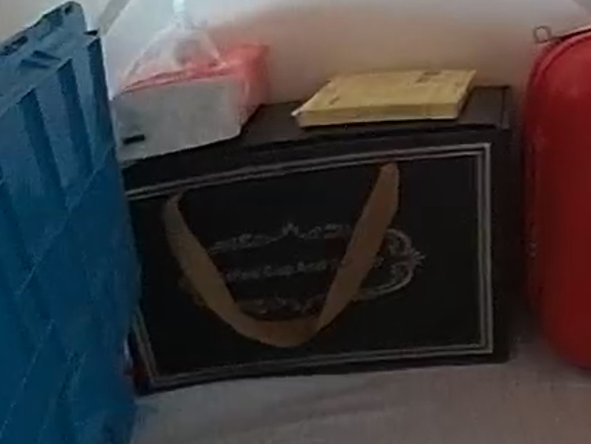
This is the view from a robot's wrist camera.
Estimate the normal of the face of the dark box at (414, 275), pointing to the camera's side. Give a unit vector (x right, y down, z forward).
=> [-0.14, 0.38, -0.91]
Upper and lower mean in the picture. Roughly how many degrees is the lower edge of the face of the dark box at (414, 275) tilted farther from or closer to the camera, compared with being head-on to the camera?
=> 26° farther from the camera
